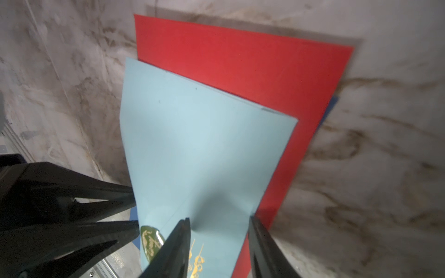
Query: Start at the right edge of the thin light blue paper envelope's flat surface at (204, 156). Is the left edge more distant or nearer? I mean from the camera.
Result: more distant
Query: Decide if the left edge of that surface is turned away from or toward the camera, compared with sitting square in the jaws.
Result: away
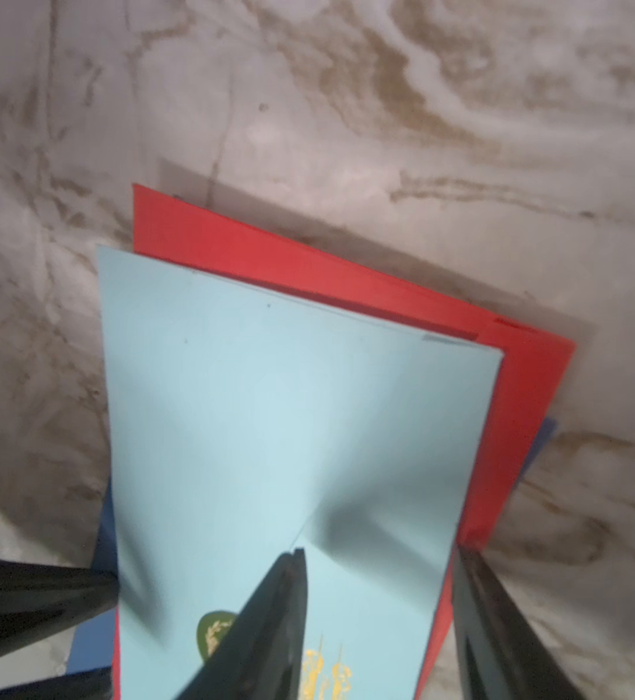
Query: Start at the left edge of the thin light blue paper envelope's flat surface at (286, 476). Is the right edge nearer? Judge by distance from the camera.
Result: yes
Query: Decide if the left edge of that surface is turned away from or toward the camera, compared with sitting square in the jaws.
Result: away
